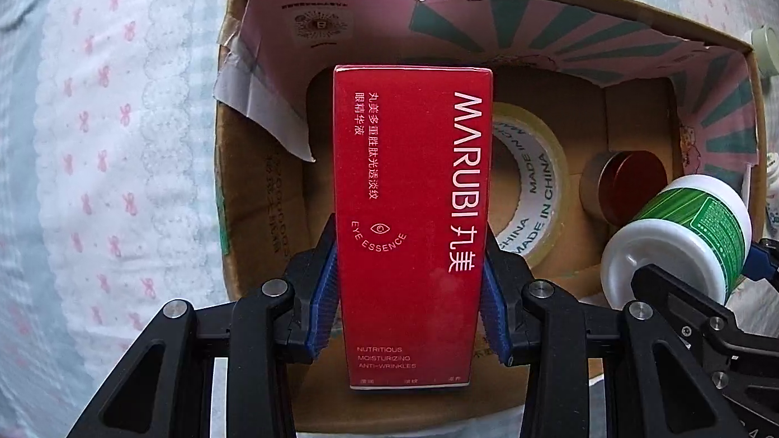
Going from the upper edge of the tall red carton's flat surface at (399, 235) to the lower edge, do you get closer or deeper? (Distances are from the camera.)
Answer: Deeper
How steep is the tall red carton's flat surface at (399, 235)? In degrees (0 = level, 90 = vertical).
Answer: 11 degrees
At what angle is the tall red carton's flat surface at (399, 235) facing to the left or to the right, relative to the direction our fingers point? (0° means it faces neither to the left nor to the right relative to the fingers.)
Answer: To the left by 1 degree
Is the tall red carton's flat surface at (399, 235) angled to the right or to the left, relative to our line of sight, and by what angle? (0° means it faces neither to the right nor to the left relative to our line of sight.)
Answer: To the left by 2 degrees
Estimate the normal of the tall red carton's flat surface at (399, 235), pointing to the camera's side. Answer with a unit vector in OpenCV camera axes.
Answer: (-0.05, 0.31, -0.95)
